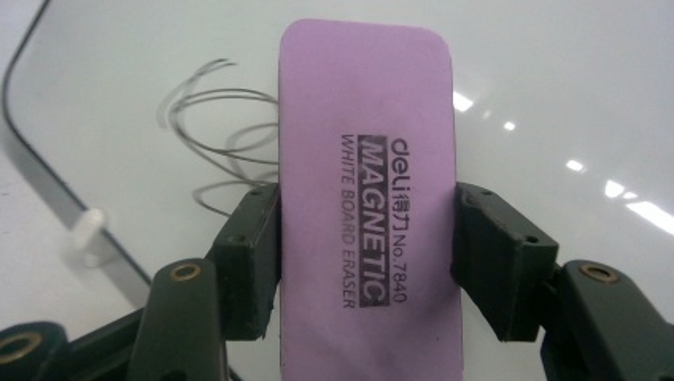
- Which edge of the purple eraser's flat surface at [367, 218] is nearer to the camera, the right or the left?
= Left
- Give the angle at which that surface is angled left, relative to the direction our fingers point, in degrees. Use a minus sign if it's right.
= -6
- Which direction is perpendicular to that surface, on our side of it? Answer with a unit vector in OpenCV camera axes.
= [0.11, -0.06, -0.99]
